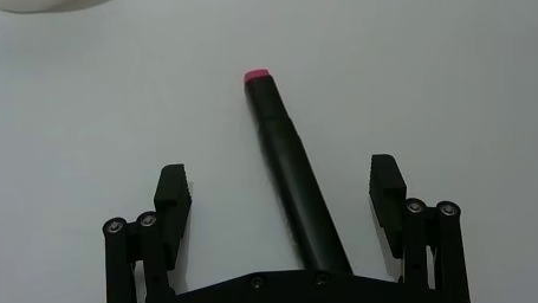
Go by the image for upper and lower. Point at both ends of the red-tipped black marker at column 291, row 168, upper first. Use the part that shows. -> column 254, row 69 and column 332, row 280
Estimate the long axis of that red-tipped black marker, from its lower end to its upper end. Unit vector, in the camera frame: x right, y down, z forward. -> (-0.27, -0.79, 0.54)
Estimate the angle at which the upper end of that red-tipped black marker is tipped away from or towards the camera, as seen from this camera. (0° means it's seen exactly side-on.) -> 32° away from the camera
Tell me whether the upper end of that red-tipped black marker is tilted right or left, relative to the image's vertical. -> left
